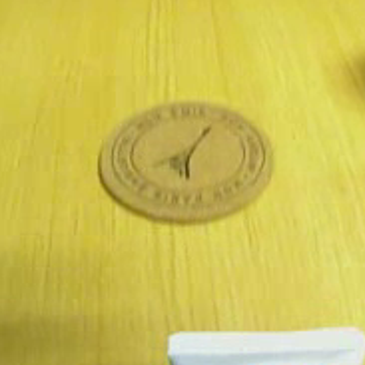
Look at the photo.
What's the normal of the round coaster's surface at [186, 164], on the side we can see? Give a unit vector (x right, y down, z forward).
(-0.02, -0.68, -0.73)

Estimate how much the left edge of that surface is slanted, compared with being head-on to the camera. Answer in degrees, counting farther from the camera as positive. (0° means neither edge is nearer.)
1

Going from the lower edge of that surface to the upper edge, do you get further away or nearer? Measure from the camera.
further away

